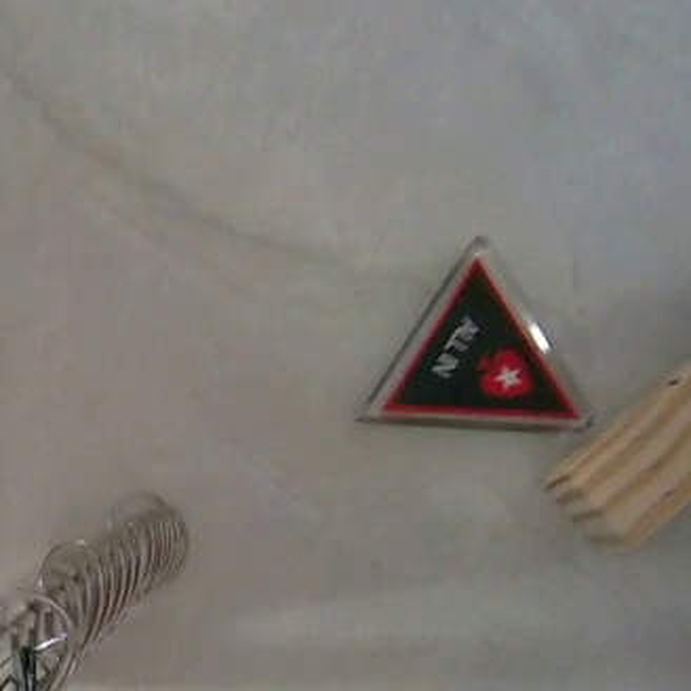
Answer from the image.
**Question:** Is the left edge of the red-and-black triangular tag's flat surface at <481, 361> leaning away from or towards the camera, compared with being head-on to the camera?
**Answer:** Towards the camera.

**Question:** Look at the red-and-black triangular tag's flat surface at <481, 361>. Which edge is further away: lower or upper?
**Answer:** The upper edge.

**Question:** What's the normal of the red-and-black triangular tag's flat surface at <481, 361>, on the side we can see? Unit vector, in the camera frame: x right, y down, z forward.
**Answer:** [0.31, -0.32, -0.90]

